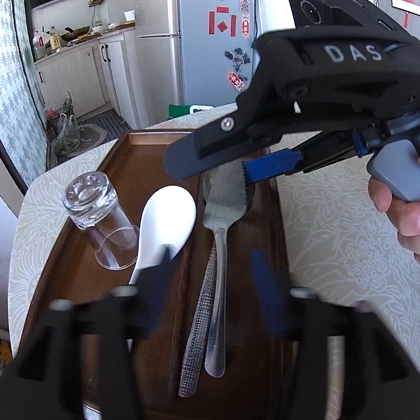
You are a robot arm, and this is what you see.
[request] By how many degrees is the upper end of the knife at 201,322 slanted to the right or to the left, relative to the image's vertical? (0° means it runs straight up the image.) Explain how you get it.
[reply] Ends: upper 216,244; lower 184,397
Result: 12 degrees right
